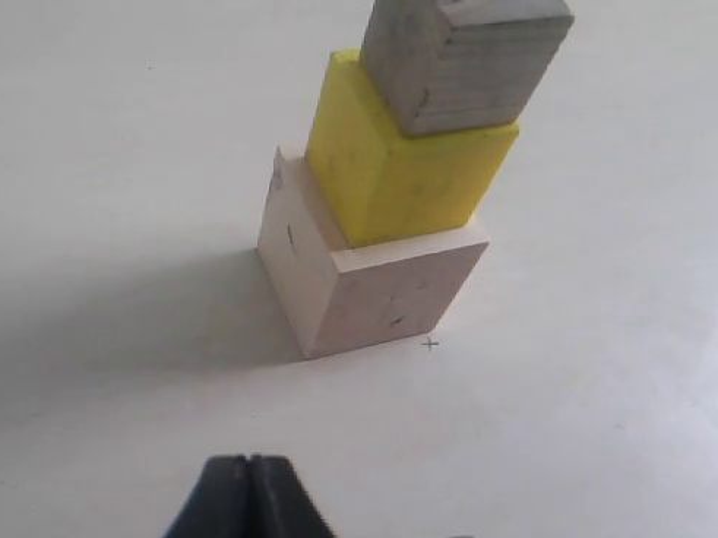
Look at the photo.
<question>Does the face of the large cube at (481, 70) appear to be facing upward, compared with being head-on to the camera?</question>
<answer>No</answer>
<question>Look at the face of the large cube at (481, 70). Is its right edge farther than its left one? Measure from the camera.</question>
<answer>Yes</answer>
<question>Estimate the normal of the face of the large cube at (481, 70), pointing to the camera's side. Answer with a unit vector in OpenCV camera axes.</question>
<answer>(0.37, 0.78, -0.49)</answer>
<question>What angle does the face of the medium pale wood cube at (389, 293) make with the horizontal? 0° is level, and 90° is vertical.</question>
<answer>90 degrees</answer>
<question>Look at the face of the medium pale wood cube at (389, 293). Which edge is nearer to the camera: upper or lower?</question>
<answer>Upper</answer>
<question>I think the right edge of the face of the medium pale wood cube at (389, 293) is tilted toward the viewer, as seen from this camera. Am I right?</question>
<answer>No</answer>
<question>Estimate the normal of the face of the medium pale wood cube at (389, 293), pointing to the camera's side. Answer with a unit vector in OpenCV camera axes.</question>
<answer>(0.40, 0.77, -0.49)</answer>
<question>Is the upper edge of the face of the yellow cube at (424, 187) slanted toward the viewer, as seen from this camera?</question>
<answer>Yes</answer>
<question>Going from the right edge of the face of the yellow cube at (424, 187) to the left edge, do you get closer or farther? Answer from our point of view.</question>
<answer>Closer</answer>
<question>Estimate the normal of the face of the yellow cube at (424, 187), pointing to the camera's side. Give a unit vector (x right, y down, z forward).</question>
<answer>(0.39, 0.78, -0.50)</answer>
